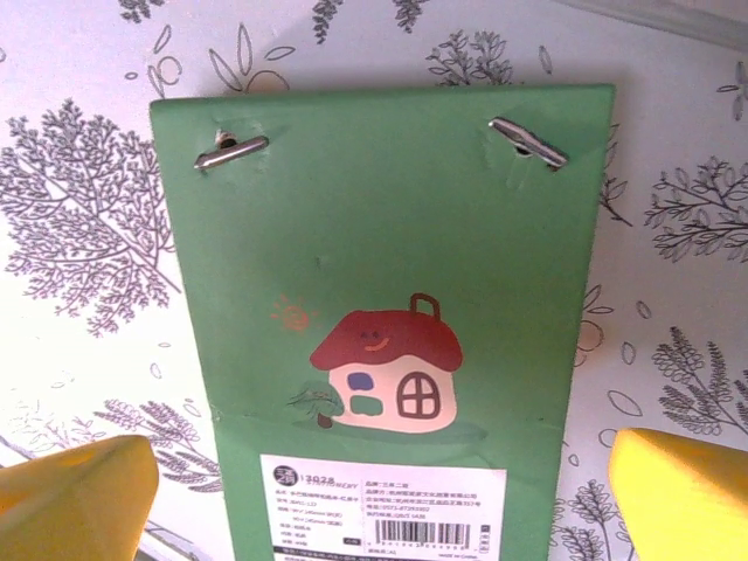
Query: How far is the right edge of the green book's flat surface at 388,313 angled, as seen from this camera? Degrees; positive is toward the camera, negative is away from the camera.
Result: 4
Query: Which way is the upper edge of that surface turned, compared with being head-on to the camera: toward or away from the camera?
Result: toward the camera
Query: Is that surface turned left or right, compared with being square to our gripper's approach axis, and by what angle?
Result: 6 deg left
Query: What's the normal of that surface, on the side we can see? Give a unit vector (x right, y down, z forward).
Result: (-0.10, 0.34, -0.93)
